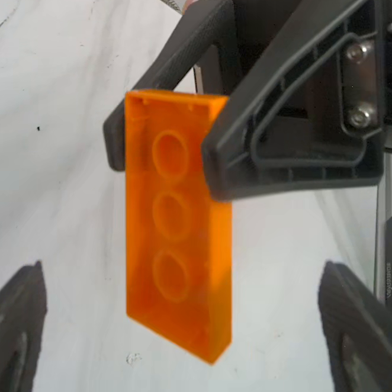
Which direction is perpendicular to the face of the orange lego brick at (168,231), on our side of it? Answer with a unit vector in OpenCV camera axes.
[-0.47, 0.16, -0.87]

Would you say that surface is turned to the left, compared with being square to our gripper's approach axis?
yep

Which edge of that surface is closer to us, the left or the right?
right

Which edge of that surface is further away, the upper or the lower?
lower

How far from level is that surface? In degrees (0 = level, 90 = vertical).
70°

